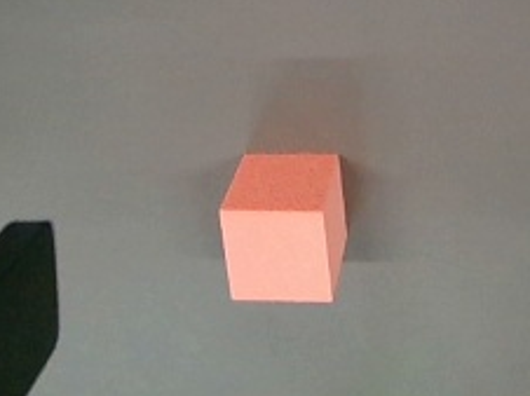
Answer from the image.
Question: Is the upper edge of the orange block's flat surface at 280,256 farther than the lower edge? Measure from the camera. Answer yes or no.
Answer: No

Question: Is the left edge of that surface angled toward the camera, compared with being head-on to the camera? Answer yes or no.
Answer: No

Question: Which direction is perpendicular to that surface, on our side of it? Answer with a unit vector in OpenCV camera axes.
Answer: (-0.20, 0.56, -0.80)

